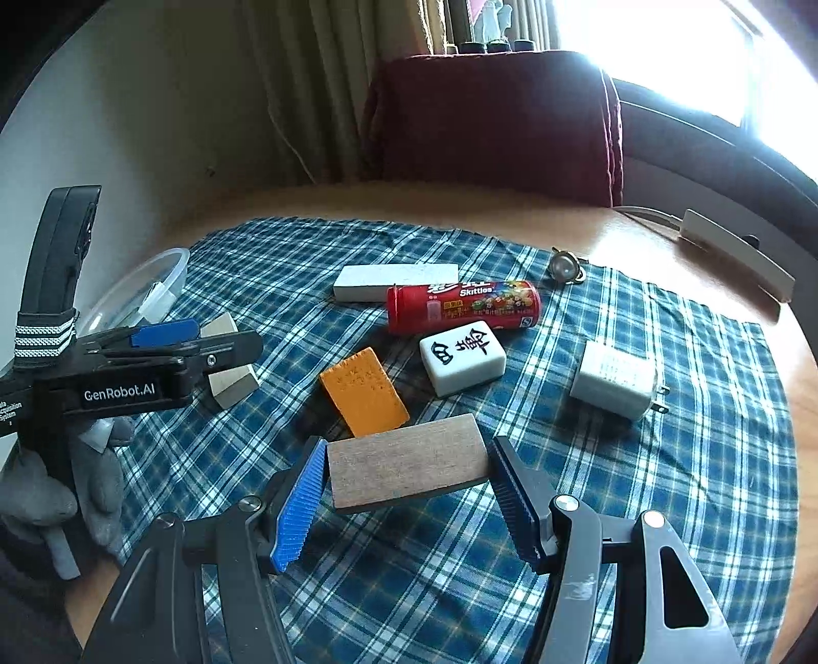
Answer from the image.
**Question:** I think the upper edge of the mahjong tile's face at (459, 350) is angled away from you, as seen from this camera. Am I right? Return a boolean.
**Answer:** True

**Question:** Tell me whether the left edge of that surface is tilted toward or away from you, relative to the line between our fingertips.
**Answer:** Away

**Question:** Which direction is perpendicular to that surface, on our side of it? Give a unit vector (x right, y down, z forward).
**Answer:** [-0.14, -0.69, -0.71]

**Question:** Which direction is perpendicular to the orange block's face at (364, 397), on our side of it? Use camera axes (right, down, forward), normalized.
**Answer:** [0.30, -0.18, -0.94]

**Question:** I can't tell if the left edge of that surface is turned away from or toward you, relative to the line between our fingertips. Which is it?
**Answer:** Toward

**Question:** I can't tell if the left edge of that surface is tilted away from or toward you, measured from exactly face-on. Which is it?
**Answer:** Toward

